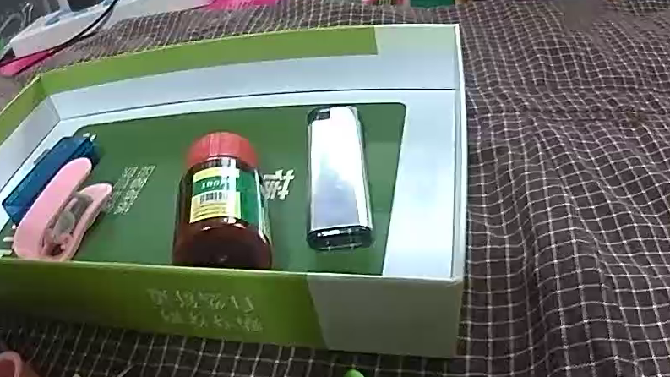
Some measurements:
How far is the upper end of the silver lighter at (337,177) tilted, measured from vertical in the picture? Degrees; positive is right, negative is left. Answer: -4
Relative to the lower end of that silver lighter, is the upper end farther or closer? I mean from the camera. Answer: farther
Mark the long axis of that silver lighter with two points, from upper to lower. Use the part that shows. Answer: (332,106) and (342,248)
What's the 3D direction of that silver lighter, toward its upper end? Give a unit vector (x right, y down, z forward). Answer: [-0.04, -0.65, 0.76]
